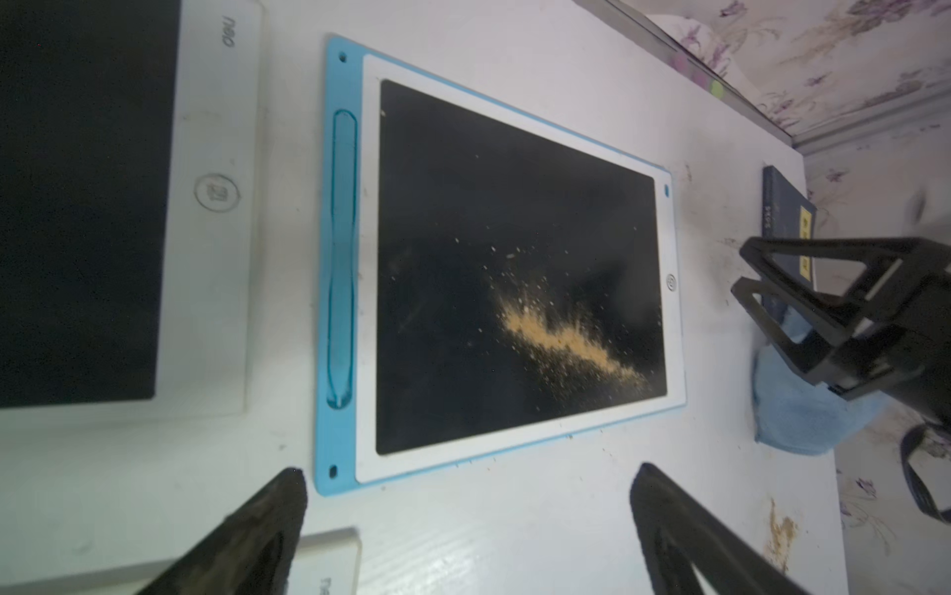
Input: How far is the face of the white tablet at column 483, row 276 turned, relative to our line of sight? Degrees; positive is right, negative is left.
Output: 33
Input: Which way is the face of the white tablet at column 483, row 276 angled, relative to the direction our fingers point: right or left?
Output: right
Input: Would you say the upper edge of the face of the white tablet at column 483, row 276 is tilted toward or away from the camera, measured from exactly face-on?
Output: away from the camera
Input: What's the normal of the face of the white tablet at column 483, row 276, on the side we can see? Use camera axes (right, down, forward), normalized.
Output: (0.52, -0.08, -0.85)
